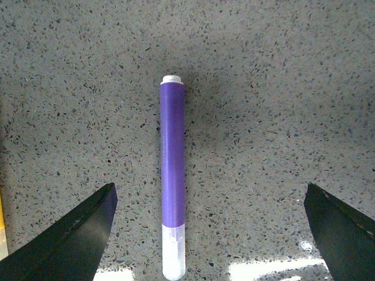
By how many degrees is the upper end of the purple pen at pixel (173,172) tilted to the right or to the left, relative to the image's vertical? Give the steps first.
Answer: Ends: upper (171,75); lower (175,280)
Result: To the left by 1°
